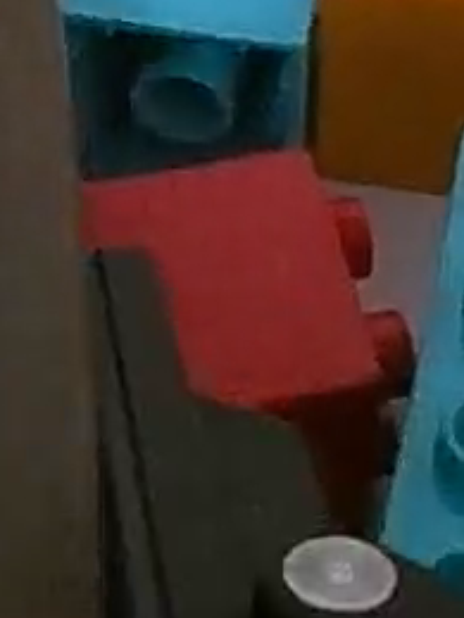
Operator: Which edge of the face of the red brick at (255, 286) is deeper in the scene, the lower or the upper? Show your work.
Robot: Normal (right, down, forward): [0.00, -0.57, -0.82]
Result: The upper edge.
